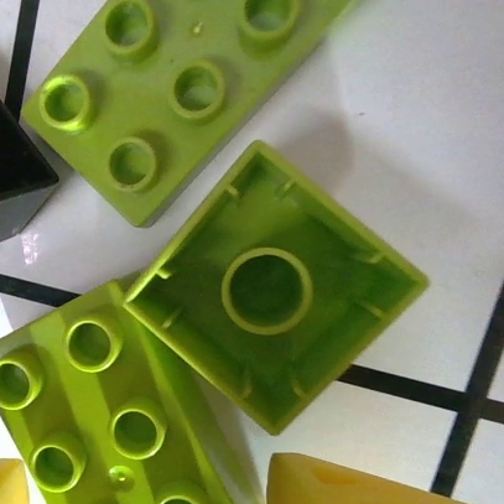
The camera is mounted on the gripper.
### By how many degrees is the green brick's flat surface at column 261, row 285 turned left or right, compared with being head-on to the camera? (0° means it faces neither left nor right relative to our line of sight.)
right by 2 deg

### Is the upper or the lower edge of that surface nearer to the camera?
upper

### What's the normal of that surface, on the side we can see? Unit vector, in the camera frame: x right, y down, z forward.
[0.02, 0.13, -0.99]

